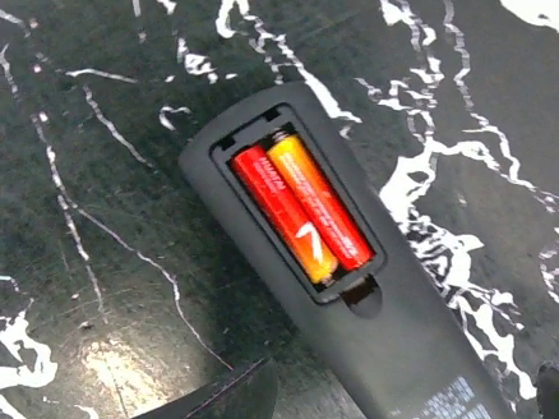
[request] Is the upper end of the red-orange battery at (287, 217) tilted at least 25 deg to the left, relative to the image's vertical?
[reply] Yes
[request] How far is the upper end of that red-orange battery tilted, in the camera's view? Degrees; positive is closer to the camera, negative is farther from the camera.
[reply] 2
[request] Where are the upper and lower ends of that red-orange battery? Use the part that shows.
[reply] (241, 152) and (331, 278)
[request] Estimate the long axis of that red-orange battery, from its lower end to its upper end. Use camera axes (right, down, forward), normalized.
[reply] x=-0.57, y=-0.82, z=-0.01
